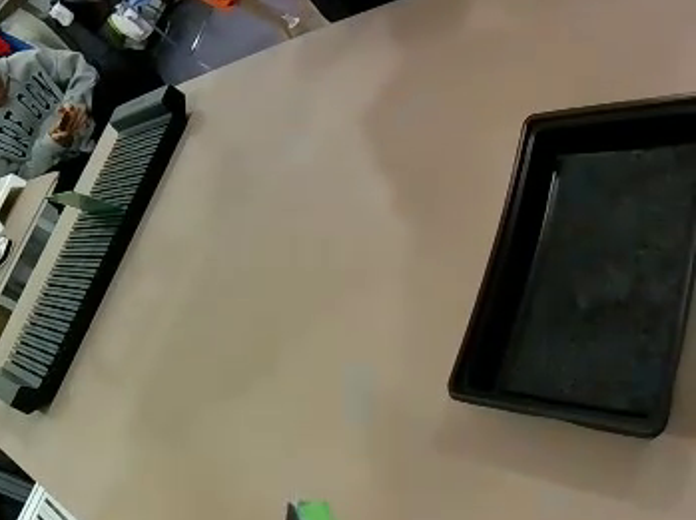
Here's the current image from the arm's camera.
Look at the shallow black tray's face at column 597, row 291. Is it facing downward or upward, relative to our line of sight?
Up.

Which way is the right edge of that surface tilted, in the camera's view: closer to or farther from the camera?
Closer.

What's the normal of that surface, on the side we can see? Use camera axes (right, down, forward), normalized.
[-0.67, -0.49, -0.56]

